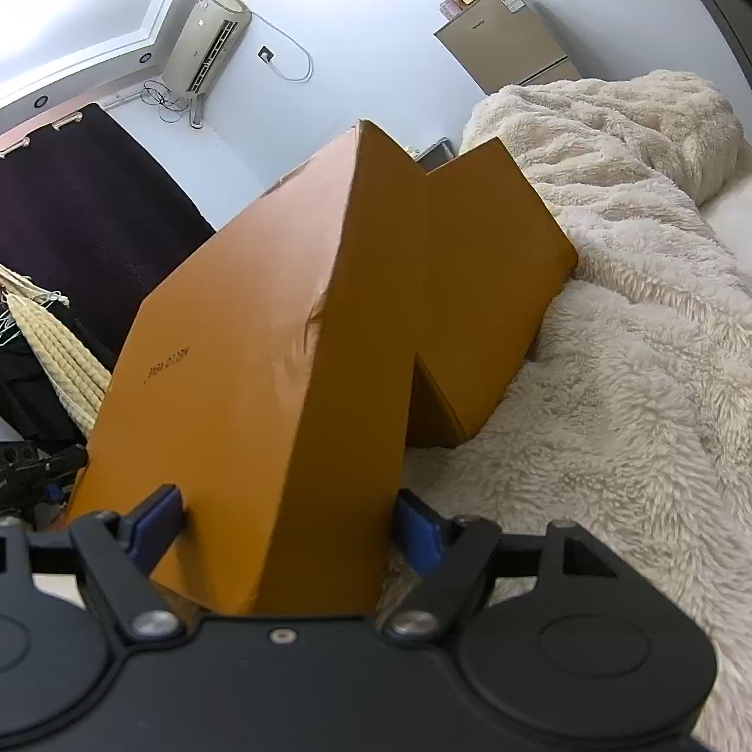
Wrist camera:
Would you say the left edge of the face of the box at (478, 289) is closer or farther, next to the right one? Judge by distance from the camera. closer
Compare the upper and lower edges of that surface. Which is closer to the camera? lower
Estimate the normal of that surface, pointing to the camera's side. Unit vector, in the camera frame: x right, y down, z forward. [0.60, -0.18, -0.78]
